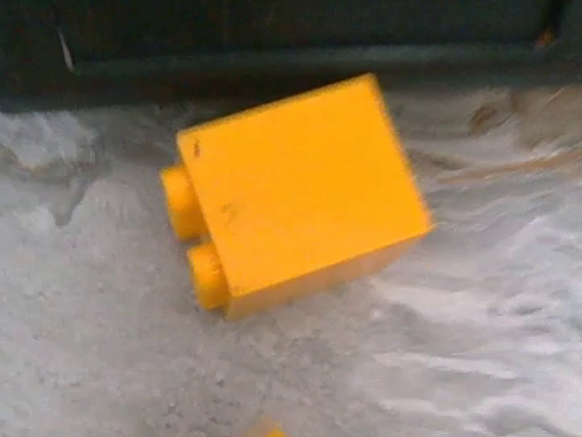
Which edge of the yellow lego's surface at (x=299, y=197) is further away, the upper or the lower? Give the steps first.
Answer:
Normal (right, down, forward): [0.12, -0.28, -0.95]
Result: the upper edge
